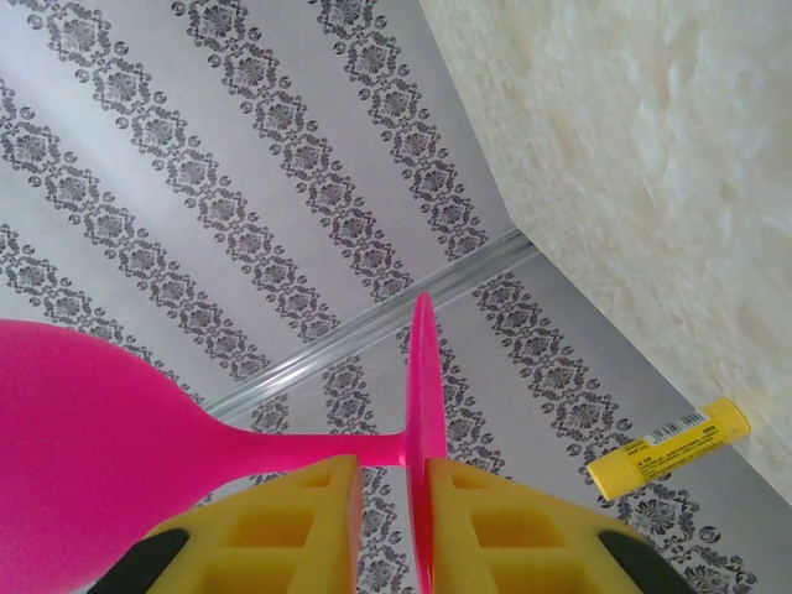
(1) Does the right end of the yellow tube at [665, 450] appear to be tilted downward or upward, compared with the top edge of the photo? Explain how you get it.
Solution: Ends: right [739, 411]; left [597, 485]
Result: Up
